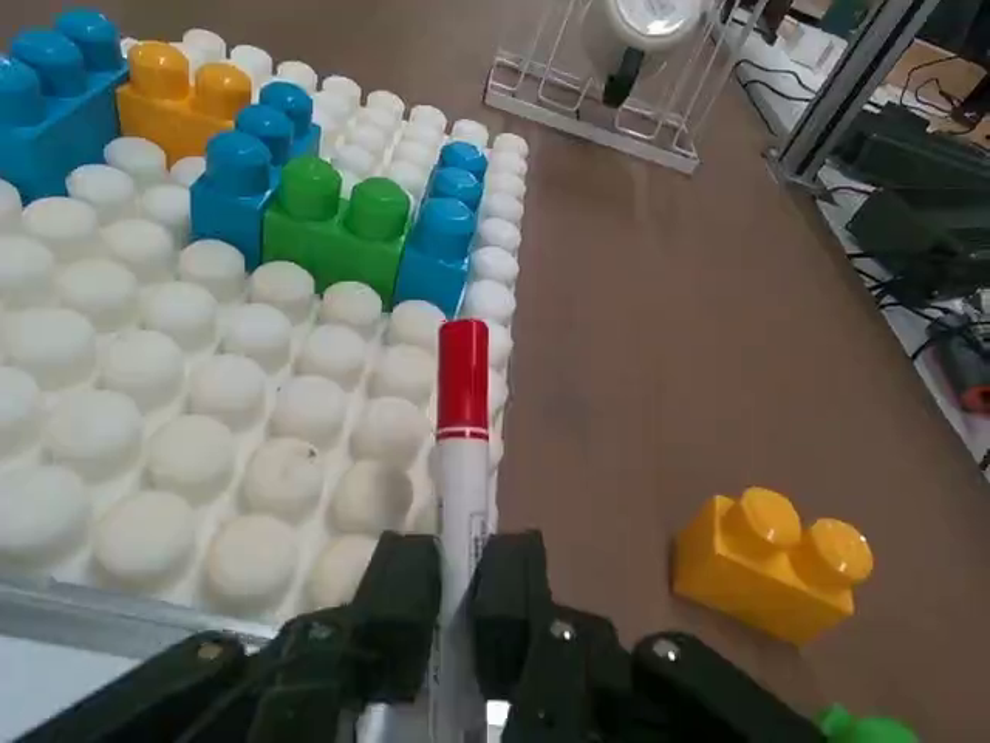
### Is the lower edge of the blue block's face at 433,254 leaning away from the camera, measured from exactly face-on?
yes

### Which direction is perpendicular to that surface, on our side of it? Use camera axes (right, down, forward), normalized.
x=0.05, y=0.52, z=-0.85

